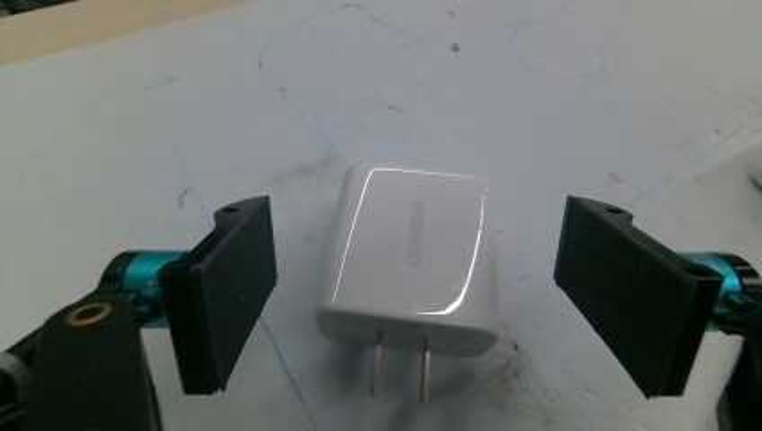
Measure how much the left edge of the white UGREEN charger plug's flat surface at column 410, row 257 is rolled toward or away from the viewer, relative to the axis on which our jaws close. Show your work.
Normal (right, down, forward): [0.04, -0.54, -0.84]
Line between the fingertips: [1.00, 0.00, 0.00]
Result: toward the viewer by 2°
